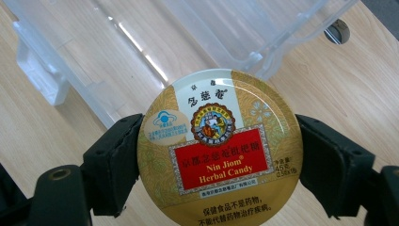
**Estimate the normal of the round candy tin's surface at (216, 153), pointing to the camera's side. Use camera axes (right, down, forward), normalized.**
[0.02, 0.00, -1.00]

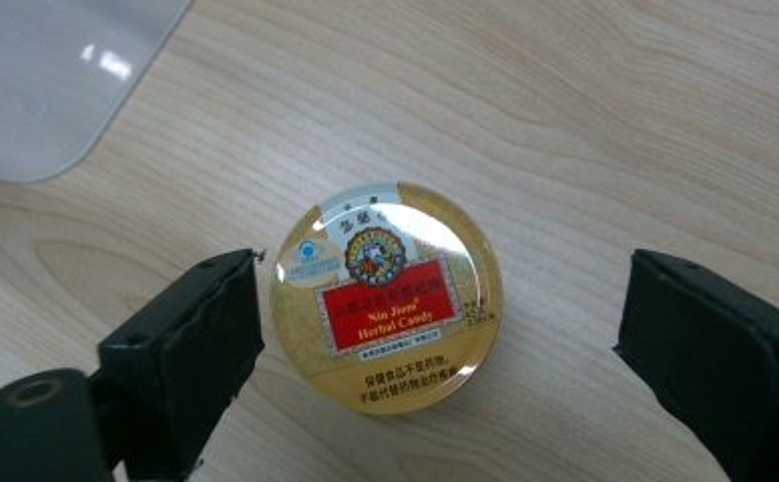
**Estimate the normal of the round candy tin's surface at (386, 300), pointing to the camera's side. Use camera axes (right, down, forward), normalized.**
[-0.01, -0.16, -0.99]

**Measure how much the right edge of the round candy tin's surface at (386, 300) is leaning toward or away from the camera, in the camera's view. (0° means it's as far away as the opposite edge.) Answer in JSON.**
{"direction": "toward", "degrees": 1}

